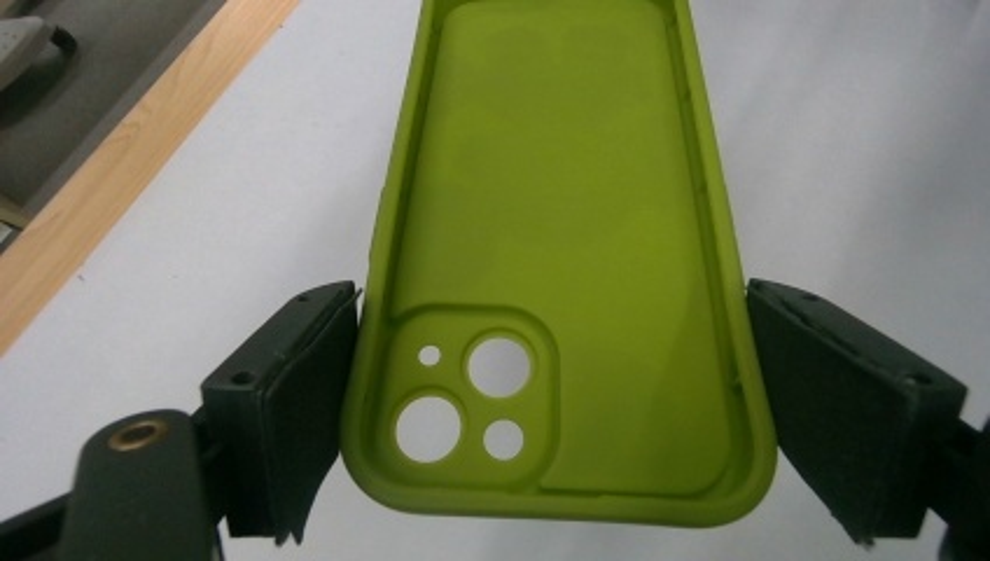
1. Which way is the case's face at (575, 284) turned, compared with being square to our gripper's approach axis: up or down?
up
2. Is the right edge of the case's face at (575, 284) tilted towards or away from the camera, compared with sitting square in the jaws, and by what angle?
towards the camera by 2 degrees
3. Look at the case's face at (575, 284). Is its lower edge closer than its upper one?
yep
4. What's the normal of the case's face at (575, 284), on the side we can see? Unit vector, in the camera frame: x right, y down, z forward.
[-0.03, -0.47, -0.88]
